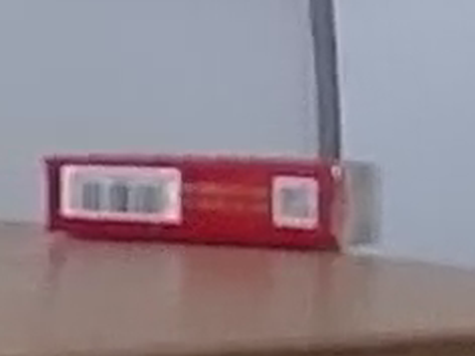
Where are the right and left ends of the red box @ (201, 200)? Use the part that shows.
(355, 206) and (46, 197)
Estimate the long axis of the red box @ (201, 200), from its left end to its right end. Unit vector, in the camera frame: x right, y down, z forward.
(0.95, 0.00, -0.30)
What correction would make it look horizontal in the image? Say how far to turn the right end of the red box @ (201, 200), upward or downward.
turn it up by 2 deg
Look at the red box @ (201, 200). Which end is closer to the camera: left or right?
right
